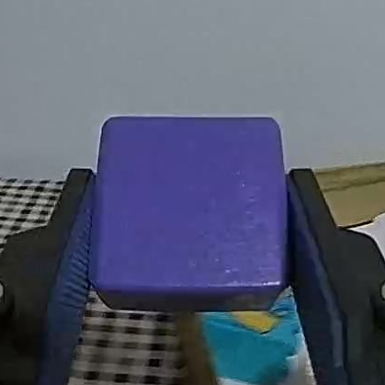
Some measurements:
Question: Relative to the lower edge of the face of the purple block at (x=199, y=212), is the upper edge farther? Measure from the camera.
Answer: Yes

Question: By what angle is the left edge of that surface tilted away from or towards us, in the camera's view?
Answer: 1 deg towards us

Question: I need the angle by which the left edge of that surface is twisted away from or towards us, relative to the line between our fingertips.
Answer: 0 deg

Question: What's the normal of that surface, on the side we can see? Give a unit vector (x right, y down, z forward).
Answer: [0.00, -0.41, -0.91]

